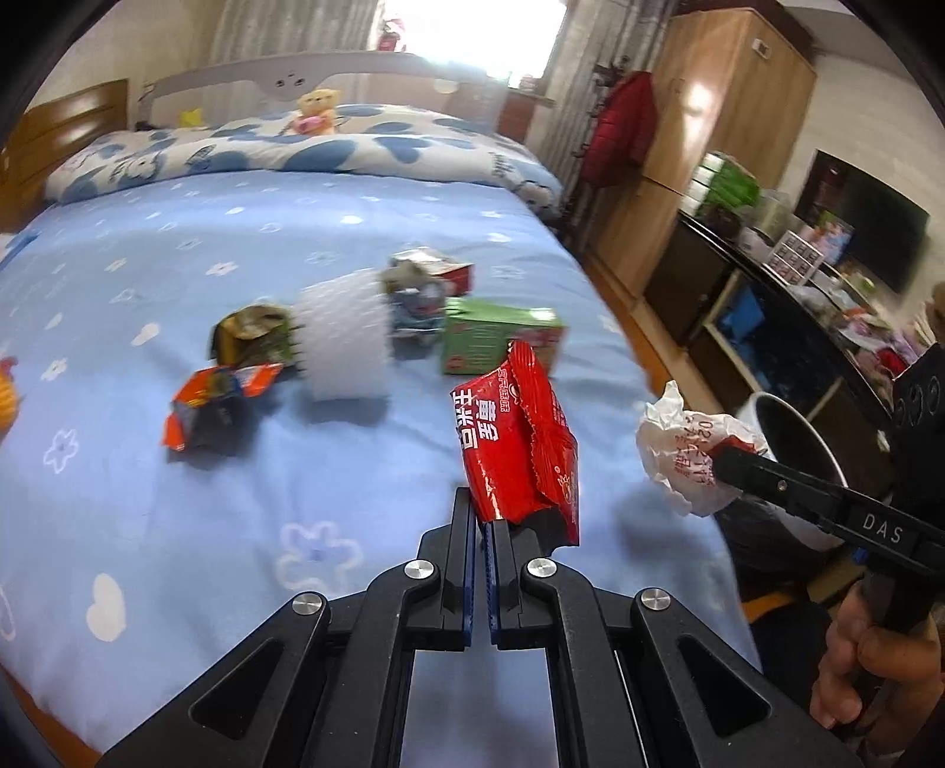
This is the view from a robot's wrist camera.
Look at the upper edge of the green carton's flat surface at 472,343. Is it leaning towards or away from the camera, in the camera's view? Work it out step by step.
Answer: Normal (right, down, forward): x=0.00, y=0.60, z=-0.80
Result: towards the camera
